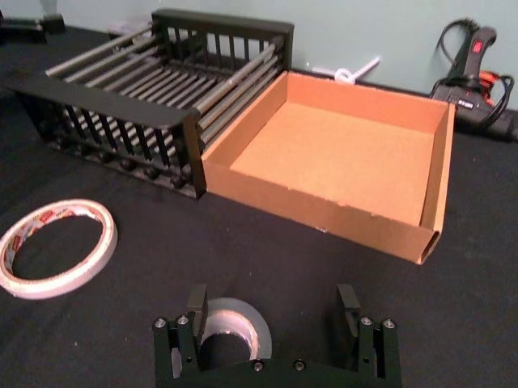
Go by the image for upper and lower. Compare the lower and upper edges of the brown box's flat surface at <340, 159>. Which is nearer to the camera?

lower

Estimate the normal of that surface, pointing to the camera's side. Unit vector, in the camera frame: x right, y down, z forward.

(-0.03, -0.72, -0.70)

